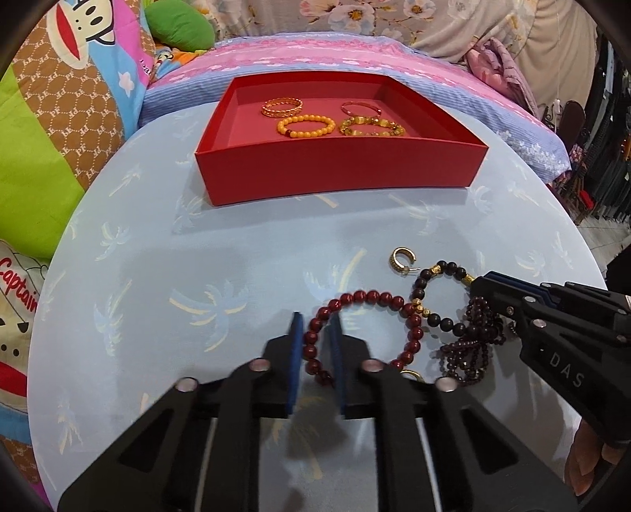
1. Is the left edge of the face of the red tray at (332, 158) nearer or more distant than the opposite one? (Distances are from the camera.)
Nearer.
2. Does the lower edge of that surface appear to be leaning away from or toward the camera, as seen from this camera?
Away from the camera.
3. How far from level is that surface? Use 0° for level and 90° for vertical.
89°.
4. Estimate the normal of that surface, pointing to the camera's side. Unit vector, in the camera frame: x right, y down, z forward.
x=0.17, y=0.83, z=-0.53
